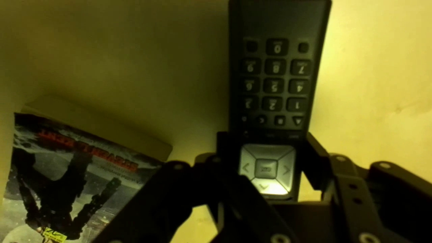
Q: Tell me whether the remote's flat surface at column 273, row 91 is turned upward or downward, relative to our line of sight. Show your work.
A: Normal (right, down, forward): (-0.07, 0.33, -0.94)
Result: Downward.
